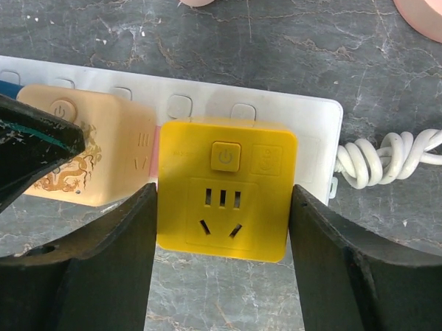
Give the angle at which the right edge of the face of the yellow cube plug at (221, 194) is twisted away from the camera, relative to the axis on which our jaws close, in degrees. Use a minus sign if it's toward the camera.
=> -5
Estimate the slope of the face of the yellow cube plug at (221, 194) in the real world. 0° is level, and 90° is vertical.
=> 7°
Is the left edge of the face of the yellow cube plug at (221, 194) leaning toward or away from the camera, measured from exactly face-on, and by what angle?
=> away by 6°
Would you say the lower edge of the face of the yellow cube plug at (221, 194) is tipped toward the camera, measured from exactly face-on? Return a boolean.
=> false
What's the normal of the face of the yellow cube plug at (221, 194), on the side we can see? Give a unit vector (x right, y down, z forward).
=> (-0.11, 0.16, -0.98)
